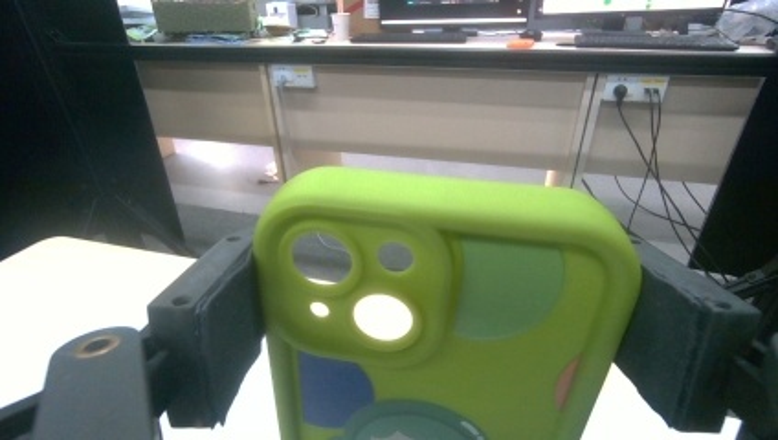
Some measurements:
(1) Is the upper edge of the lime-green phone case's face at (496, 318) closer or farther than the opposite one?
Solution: Closer
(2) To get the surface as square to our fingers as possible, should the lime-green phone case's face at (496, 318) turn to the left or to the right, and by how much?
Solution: Turn it right by 7 degrees
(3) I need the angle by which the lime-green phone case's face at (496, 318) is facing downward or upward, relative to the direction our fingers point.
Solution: Down by 3 degrees
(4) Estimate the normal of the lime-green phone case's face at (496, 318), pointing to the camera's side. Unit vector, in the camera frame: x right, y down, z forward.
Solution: (-0.11, 0.35, -0.93)
